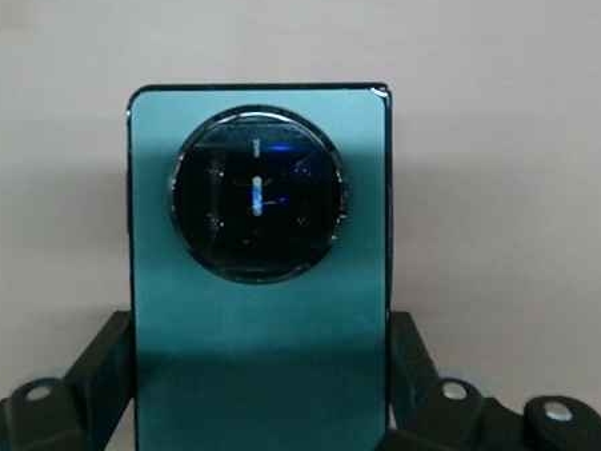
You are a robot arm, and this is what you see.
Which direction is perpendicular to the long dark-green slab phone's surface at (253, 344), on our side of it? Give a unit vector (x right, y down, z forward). [0.03, 0.20, -0.98]
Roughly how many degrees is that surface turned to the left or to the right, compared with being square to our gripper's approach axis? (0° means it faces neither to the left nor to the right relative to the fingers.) right by 1 degree
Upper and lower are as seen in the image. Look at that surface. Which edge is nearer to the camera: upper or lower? upper
